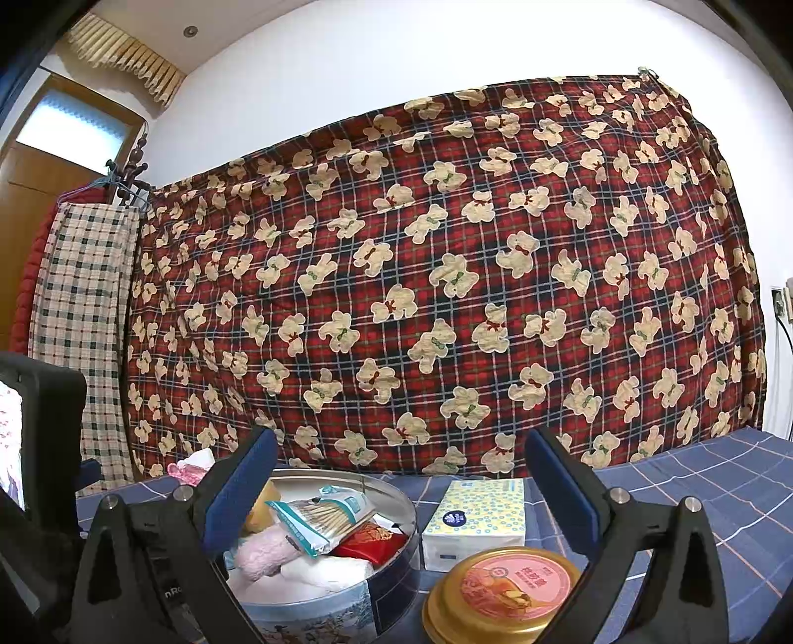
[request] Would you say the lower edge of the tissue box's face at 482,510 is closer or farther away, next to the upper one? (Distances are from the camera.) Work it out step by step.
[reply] Normal (right, down, forward): x=-0.07, y=-0.99, z=0.11
Result: closer
